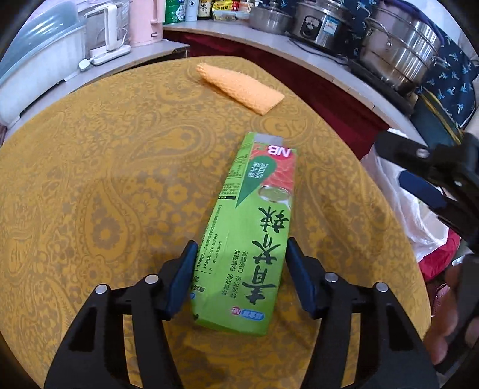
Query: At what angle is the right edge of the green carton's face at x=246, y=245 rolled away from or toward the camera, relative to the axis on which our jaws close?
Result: 5° toward the camera
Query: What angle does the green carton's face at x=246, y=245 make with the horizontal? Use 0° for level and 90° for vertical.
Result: 15°
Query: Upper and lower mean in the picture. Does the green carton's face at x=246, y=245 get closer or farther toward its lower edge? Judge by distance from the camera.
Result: closer
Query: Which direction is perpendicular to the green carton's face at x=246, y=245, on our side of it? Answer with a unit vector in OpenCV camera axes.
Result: x=-0.08, y=-0.59, z=-0.80
